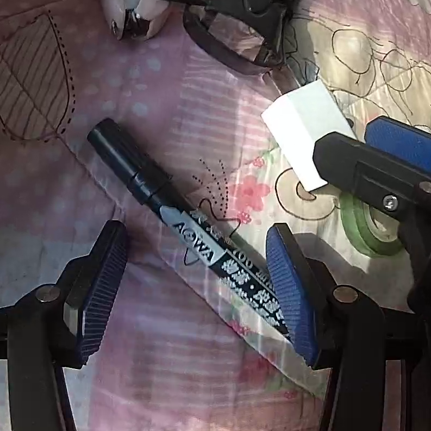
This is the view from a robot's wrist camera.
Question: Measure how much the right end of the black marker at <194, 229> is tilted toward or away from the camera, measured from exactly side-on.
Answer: away by 6 degrees

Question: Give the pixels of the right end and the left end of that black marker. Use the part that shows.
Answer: <298, 327> and <95, 126>

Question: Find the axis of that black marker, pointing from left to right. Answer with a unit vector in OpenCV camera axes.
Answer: (0.70, 0.71, 0.10)

